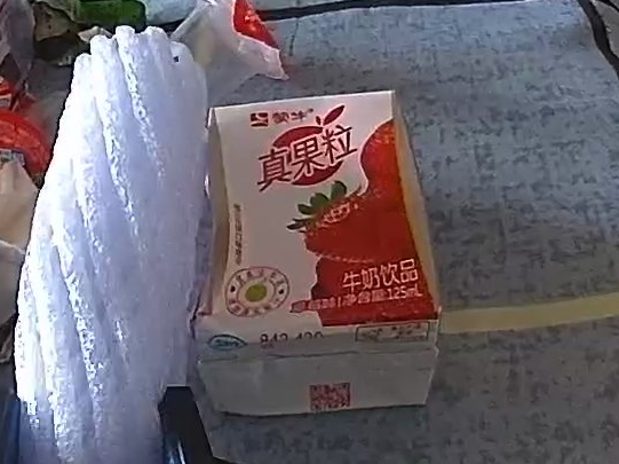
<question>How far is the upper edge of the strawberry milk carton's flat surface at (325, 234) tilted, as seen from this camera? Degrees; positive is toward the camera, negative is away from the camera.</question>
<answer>-39</answer>
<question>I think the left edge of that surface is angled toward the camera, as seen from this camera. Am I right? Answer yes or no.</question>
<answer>no</answer>
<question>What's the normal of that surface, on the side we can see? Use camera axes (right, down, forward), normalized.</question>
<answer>(-0.17, -0.62, -0.76)</answer>
